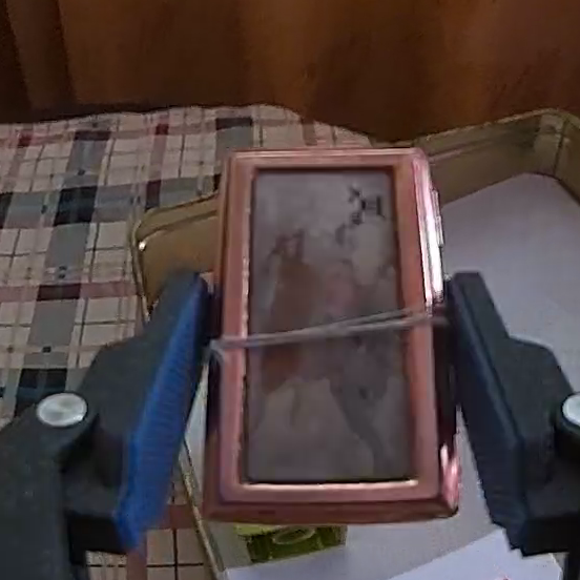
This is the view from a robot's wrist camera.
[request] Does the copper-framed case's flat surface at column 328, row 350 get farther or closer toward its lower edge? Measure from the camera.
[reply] Closer.
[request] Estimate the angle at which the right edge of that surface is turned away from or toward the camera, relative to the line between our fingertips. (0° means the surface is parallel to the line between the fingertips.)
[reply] Toward by 1°.
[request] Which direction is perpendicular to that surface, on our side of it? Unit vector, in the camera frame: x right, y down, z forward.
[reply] (-0.04, -0.38, -0.93)
